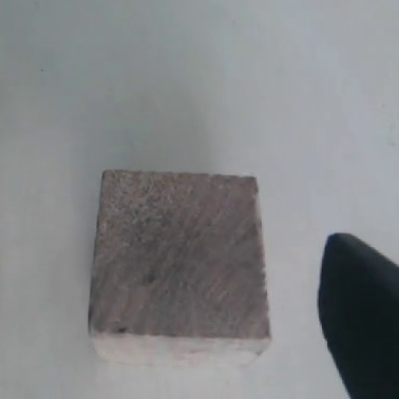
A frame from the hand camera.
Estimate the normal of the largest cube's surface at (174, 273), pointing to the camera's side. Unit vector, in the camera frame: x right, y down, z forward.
(0.03, -0.41, -0.91)
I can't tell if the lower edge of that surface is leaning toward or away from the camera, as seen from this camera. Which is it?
toward
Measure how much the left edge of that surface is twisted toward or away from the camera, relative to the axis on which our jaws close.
4° away
